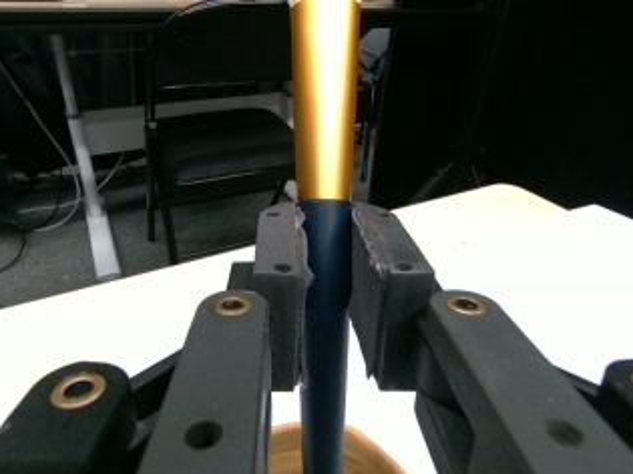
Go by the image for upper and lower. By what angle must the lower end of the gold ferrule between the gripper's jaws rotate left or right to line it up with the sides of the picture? Turn it 1 deg right
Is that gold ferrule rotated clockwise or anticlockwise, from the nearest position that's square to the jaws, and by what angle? 1 deg clockwise
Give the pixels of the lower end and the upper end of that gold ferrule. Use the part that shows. [322, 200] and [327, 0]
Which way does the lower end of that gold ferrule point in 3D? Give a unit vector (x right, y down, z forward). (-0.02, 0.99, 0.10)
